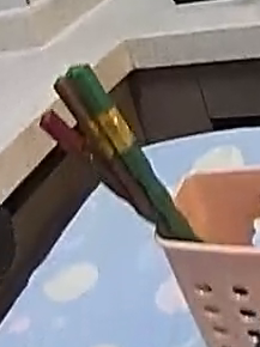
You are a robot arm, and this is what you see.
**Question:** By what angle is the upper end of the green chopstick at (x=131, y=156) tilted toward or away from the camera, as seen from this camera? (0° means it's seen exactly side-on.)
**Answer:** 20 deg toward

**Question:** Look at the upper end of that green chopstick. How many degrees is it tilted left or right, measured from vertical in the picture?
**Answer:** 33 deg left

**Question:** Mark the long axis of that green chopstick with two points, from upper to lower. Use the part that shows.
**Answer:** (x=74, y=65) and (x=191, y=245)

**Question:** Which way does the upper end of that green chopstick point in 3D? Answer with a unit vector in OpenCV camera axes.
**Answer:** x=-0.54, y=-0.77, z=-0.35

